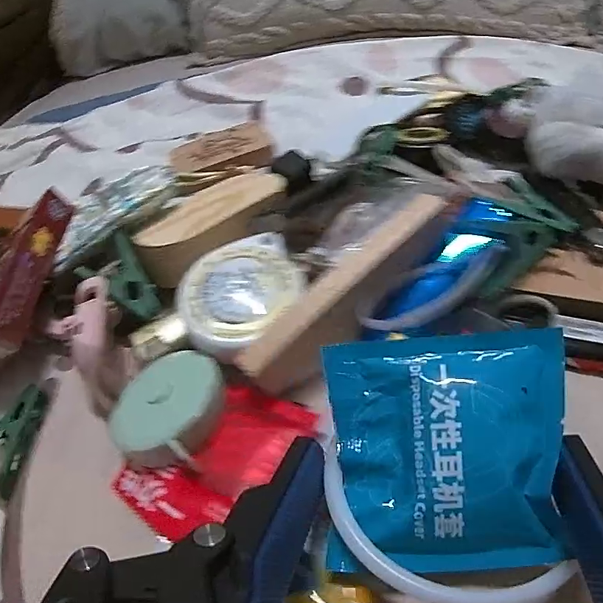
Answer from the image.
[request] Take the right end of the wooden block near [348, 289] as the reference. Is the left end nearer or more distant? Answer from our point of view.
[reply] nearer
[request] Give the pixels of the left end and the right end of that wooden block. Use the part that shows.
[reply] [255, 383] and [446, 198]
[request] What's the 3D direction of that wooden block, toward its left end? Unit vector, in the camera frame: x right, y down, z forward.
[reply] (-0.72, 0.69, -0.12)
